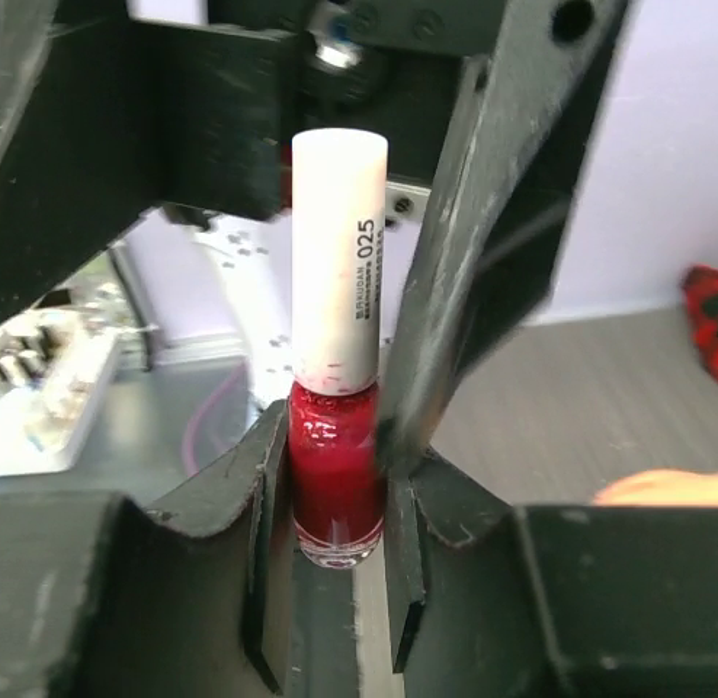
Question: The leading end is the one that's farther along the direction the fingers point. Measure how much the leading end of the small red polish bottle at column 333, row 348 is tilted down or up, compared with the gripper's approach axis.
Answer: 62 degrees up

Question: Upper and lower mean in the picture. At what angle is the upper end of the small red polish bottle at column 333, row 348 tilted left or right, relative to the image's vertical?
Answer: 0 degrees

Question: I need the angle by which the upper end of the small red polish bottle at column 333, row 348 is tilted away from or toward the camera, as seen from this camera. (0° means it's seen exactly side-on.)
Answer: 25 degrees toward the camera

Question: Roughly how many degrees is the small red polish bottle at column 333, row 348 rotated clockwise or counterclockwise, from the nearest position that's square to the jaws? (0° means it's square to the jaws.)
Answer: 0 degrees

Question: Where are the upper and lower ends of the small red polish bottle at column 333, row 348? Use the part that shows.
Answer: column 332, row 128 and column 334, row 567

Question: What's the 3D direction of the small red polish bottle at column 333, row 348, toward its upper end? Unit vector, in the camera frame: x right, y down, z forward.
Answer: [0.01, -0.93, -0.37]

